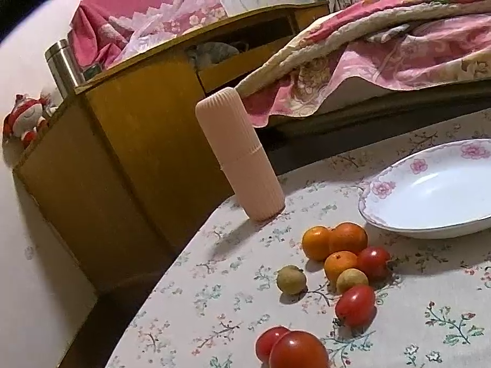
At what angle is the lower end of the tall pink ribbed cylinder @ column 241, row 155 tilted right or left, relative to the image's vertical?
right by 26 degrees
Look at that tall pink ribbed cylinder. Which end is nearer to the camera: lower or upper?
upper
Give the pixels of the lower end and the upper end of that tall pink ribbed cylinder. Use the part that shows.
column 272, row 217 and column 212, row 94
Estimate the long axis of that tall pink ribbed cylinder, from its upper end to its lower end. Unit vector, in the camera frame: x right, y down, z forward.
[0.46, 0.84, 0.27]
